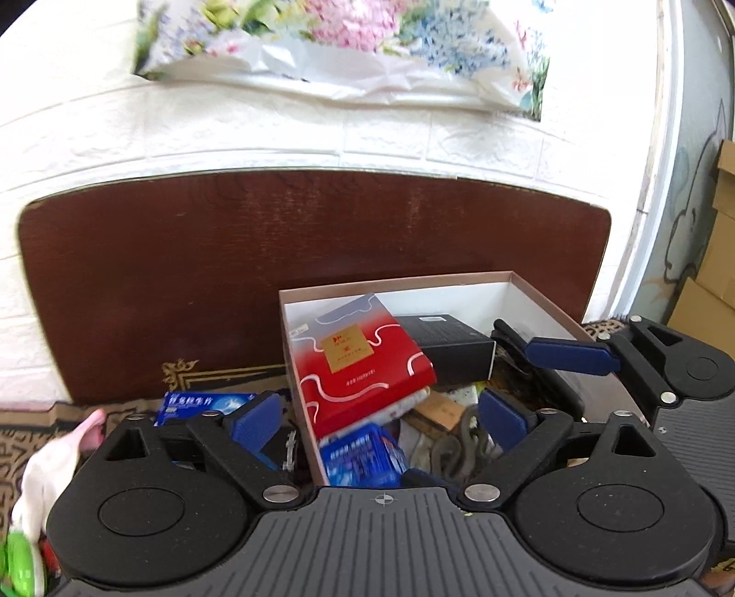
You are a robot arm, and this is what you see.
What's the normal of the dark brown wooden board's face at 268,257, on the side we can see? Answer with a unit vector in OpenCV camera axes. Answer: [0.33, 0.44, -0.83]
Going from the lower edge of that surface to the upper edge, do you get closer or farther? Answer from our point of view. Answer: closer
